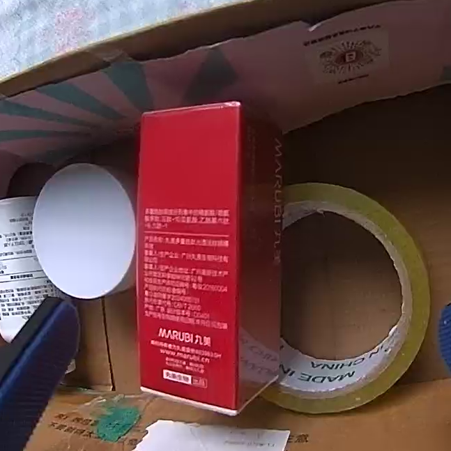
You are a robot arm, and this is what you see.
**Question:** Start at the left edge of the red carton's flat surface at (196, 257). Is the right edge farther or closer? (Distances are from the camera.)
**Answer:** Closer

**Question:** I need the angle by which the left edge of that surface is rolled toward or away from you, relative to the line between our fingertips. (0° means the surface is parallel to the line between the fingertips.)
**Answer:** 23° away

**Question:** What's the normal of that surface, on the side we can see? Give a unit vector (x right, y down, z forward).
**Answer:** [-0.45, 0.01, -0.90]

